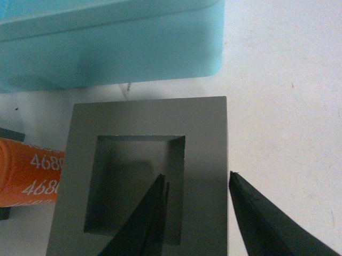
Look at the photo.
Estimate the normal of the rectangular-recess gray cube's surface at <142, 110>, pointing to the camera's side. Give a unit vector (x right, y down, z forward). (-0.27, -0.30, -0.91)
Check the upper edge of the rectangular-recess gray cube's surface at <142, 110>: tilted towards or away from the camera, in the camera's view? away
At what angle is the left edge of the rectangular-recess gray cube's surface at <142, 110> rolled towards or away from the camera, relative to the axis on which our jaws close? away by 16°
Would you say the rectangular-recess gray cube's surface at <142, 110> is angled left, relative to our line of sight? yes
